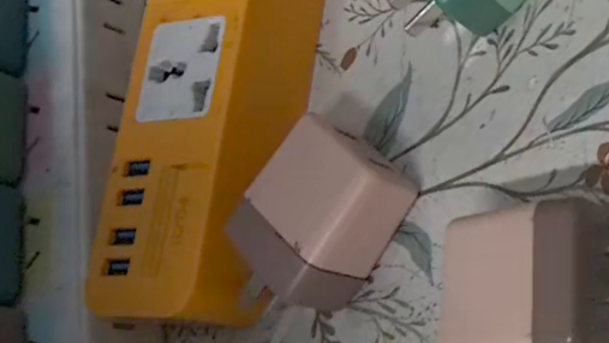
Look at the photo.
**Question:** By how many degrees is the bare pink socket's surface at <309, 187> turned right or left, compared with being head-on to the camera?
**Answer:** left by 43 degrees

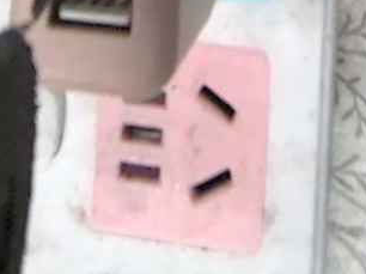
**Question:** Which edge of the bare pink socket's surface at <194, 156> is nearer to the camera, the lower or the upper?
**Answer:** upper

